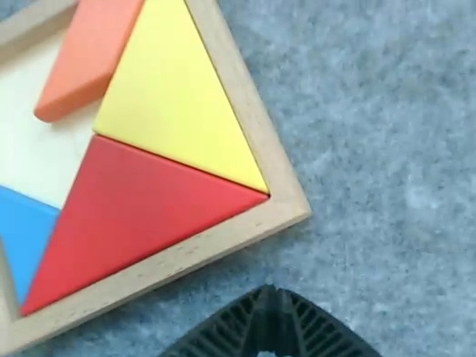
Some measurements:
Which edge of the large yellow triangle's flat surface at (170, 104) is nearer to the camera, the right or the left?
the right edge
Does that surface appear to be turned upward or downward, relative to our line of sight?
upward
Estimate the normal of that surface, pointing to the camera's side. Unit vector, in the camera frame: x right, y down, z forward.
[-0.29, -0.22, -0.93]
